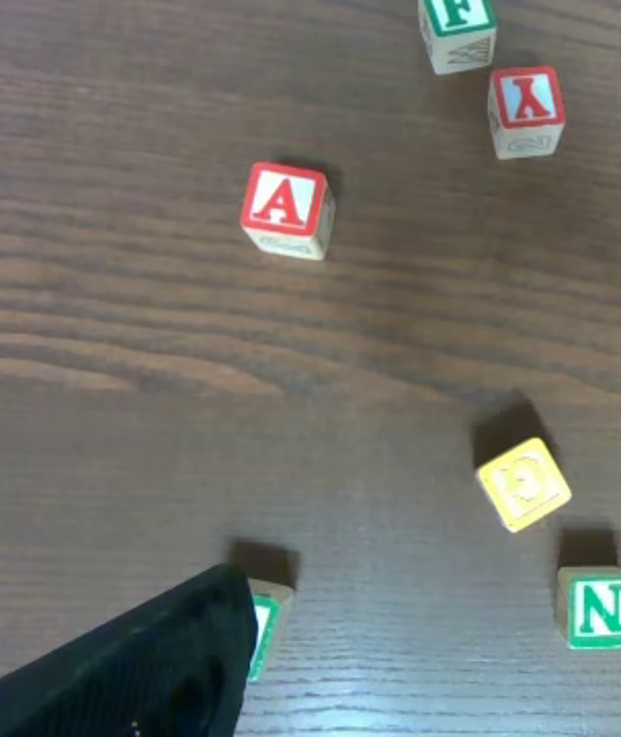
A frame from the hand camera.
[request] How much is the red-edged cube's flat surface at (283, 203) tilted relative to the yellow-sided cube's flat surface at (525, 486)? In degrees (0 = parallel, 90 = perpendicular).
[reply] 2°
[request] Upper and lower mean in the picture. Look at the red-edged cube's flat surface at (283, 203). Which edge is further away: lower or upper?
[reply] The upper edge
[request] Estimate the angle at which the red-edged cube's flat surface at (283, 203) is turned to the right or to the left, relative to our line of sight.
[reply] 16° to the left
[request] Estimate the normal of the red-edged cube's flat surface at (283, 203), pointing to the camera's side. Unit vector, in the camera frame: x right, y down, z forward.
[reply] x=-0.24, y=-0.13, z=-0.96
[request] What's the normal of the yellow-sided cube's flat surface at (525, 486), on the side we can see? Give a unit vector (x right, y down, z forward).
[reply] x=-0.20, y=-0.12, z=-0.97
